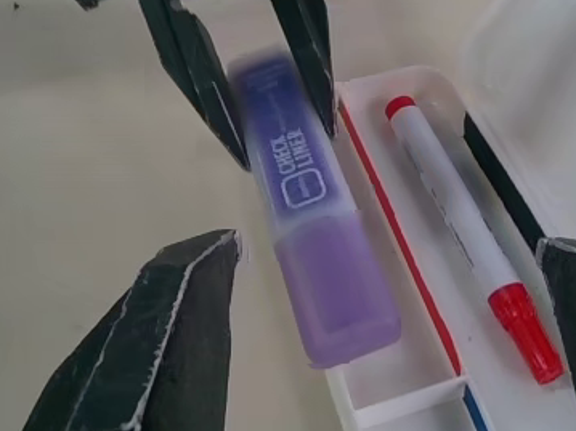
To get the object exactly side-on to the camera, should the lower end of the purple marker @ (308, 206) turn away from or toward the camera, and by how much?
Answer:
turn it away from the camera by 35°
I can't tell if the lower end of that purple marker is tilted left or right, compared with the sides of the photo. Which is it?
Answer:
right
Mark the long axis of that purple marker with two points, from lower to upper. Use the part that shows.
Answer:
(352, 359) and (265, 53)
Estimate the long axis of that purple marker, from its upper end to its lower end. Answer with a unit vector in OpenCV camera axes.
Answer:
(0.21, 0.82, -0.53)
